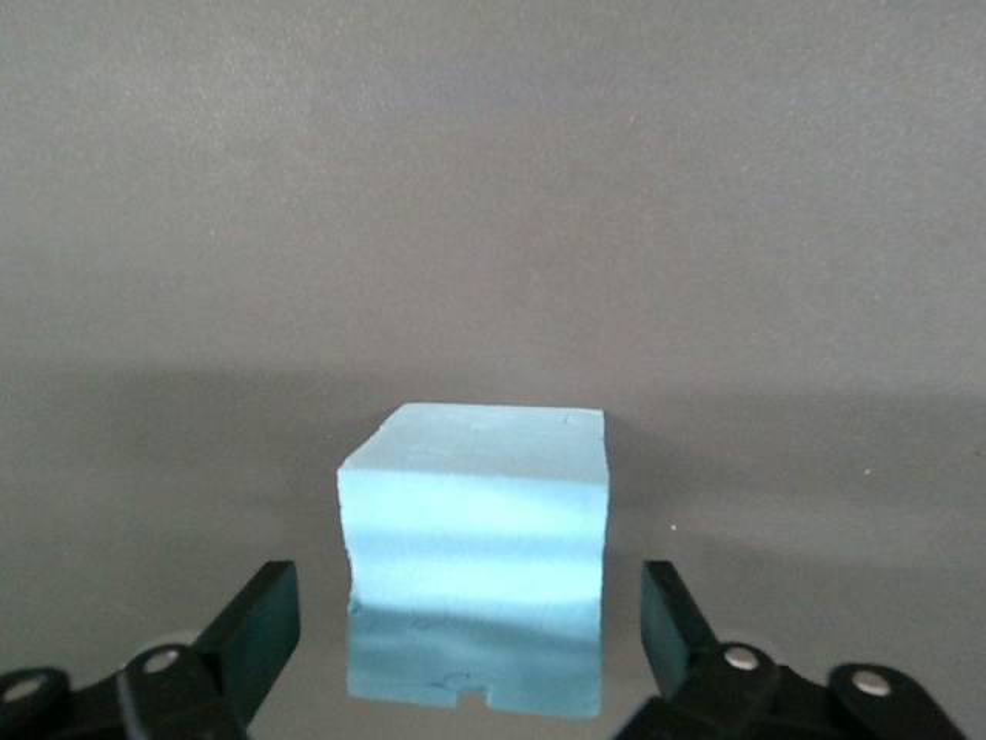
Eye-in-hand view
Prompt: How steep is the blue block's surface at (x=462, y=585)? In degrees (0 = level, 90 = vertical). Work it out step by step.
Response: Normal (right, down, forward): [-0.12, 0.16, -0.98]
Up: [-0.10, 0.20, -0.97]
Result: 2°

